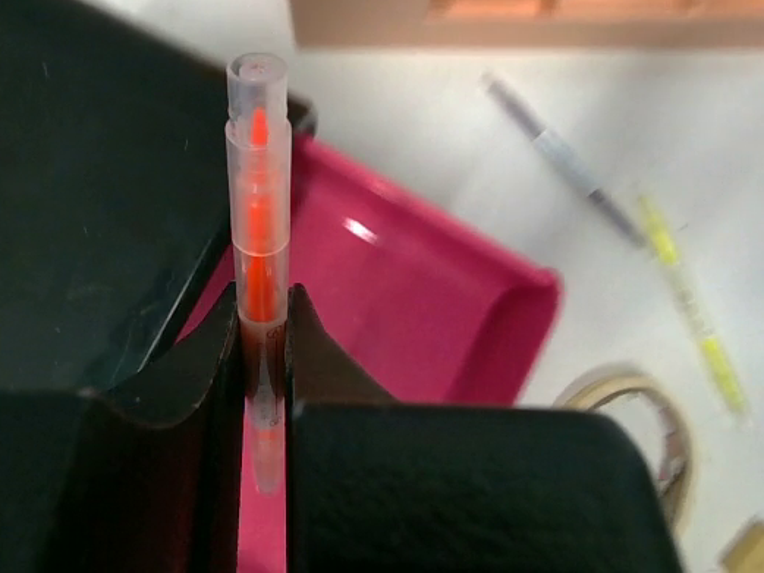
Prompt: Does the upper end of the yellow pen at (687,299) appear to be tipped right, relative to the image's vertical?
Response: no

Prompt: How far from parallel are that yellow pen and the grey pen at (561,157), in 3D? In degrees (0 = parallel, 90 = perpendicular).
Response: 20 degrees

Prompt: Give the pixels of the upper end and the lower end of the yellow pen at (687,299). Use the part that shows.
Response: (641,195) and (740,414)

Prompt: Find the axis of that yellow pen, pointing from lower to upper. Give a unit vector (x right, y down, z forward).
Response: [-0.33, -0.94, 0.04]

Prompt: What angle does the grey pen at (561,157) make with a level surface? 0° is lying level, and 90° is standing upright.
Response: 0 degrees

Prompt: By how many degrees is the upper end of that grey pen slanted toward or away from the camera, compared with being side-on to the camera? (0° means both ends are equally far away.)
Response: 1 degree toward

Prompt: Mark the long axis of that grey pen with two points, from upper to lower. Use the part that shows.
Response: (484,75) and (643,245)

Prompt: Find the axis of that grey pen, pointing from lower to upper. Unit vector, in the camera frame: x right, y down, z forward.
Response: [-0.63, -0.78, 0.00]

